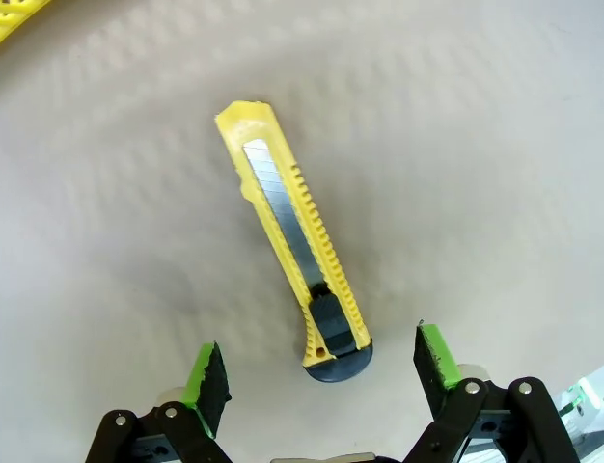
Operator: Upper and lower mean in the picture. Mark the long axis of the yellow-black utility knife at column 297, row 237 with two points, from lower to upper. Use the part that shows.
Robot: column 355, row 375 and column 239, row 100
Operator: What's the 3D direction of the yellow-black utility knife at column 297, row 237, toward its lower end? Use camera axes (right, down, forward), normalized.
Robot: [0.37, 0.89, 0.28]
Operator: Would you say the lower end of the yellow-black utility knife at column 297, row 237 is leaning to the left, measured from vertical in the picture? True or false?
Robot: False
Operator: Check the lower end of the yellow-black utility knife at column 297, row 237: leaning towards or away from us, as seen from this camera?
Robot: Away from us
